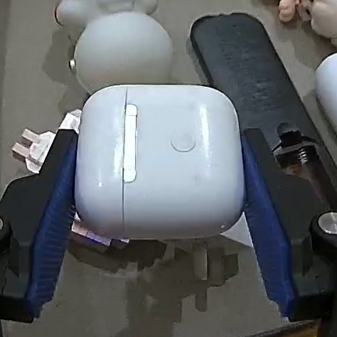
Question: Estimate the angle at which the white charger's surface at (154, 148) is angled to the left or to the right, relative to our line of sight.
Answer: 3 degrees left.

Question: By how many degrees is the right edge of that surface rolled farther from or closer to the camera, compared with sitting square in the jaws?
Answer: 3 degrees closer.

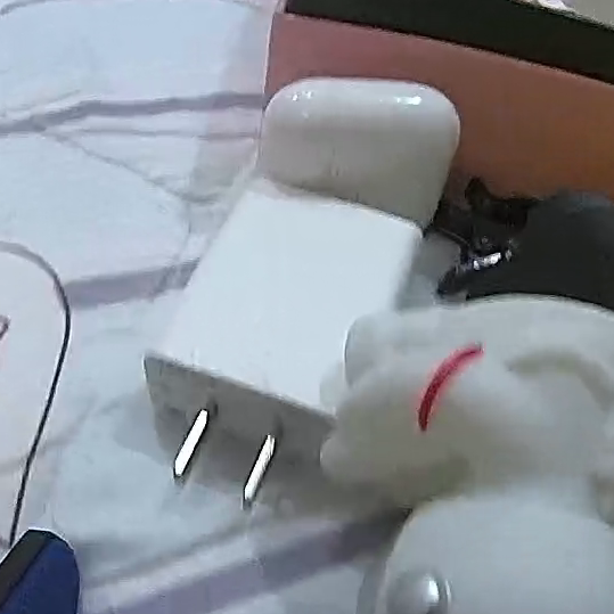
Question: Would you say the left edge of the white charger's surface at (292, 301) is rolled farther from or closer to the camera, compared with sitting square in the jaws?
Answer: Closer.

